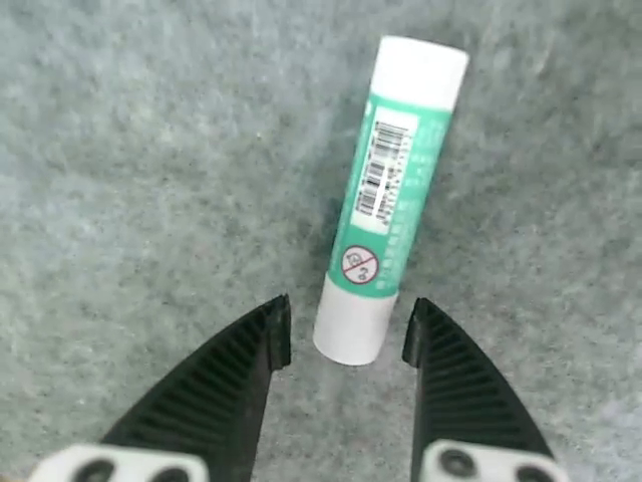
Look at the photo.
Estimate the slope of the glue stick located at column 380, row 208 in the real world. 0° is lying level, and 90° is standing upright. 2°.
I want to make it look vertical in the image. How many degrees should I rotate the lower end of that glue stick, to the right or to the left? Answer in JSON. {"turn": "right", "degrees": 13}
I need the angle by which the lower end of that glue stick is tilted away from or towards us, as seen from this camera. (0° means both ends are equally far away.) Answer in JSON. {"direction": "away", "degrees": 20}
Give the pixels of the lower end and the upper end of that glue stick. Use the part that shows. column 343, row 364 and column 421, row 41
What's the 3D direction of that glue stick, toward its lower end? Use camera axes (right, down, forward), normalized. (-0.17, 0.90, 0.39)
